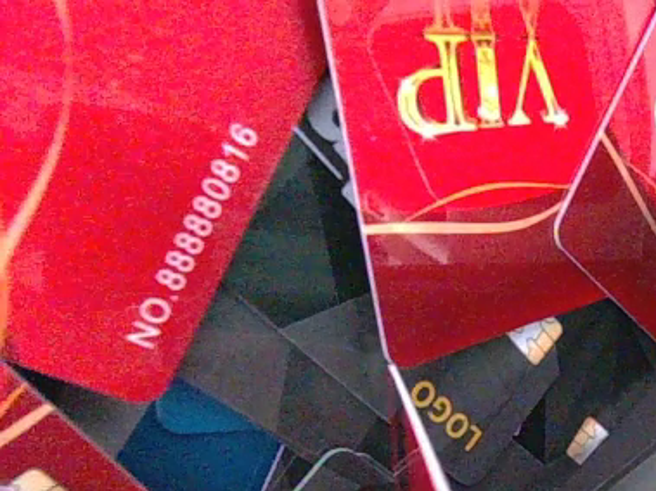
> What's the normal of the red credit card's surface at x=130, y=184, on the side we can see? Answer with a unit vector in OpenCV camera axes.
x=0.33, y=0.05, z=-0.94
